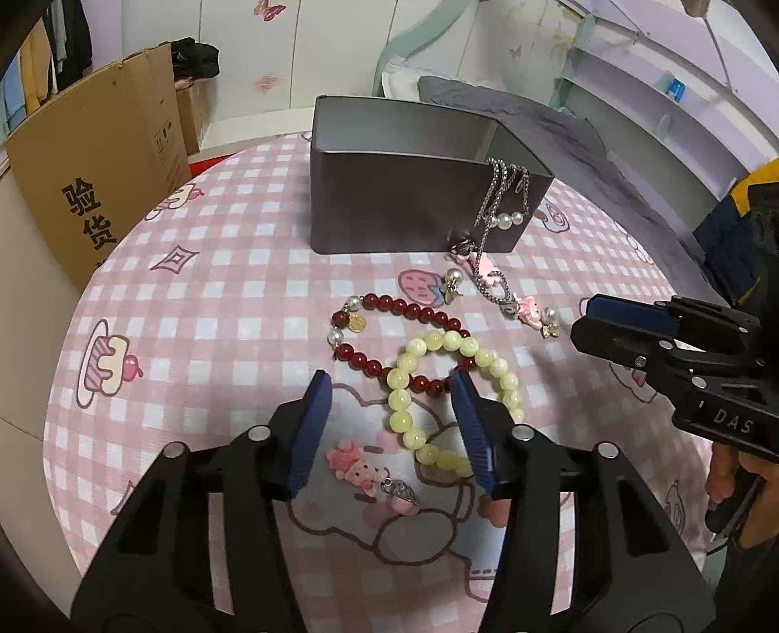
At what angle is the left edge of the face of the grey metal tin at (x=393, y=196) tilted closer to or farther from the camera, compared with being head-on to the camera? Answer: 13 degrees closer
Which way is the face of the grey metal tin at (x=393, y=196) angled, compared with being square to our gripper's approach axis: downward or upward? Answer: down
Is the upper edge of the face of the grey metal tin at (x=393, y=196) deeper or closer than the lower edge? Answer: closer
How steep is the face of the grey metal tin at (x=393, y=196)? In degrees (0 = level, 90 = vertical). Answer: 90 degrees
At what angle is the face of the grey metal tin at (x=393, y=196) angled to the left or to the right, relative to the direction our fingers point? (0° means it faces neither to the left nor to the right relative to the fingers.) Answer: 13 degrees right
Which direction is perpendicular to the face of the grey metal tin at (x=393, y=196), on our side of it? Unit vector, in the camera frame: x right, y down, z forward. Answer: x=0.17, y=0.84, z=-0.51
